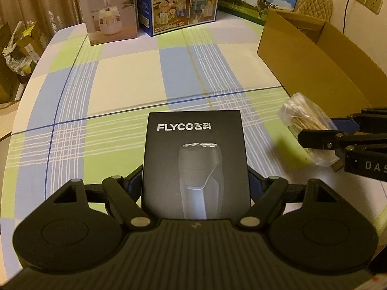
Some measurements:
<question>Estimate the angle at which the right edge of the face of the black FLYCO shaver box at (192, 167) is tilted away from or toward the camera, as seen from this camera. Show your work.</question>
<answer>Normal (right, down, forward): x=-0.03, y=-0.36, z=-0.93
Result: 2 degrees toward</answer>
